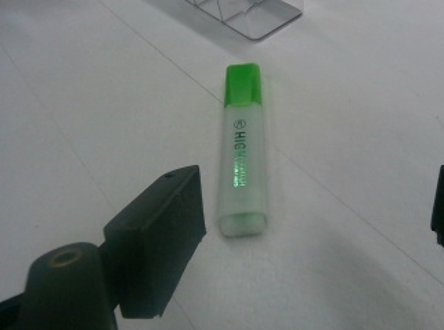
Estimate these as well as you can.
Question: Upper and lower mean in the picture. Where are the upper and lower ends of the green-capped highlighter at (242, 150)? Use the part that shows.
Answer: (243, 63) and (242, 235)

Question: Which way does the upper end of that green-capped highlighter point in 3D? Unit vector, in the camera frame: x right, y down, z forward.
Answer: (0.04, -0.83, 0.55)

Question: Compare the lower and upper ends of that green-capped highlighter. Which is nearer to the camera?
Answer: the lower end

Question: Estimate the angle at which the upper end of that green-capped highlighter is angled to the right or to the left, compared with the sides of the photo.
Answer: 0 degrees

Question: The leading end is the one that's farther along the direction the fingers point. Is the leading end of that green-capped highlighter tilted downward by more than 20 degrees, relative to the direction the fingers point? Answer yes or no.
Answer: no

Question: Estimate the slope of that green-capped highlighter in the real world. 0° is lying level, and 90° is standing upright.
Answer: 0 degrees

